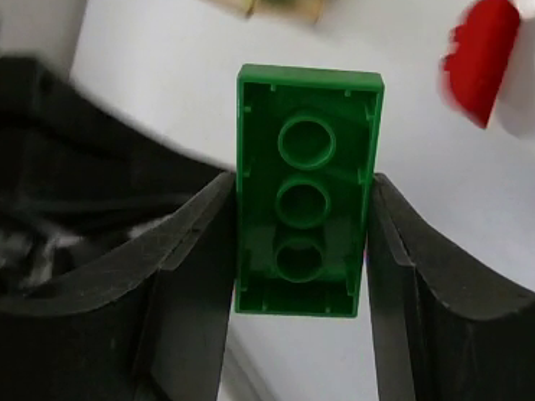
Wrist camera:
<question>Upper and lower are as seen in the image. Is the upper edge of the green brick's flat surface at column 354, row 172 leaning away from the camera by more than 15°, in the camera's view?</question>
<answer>No.</answer>
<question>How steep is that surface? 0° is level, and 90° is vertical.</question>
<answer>51°.</answer>
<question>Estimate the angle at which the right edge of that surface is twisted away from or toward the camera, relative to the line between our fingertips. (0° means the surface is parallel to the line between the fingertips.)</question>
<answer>Away from the camera by 2°.</answer>
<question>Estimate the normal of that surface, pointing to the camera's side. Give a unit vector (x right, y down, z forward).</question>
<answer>(-0.07, 0.49, -0.87)</answer>
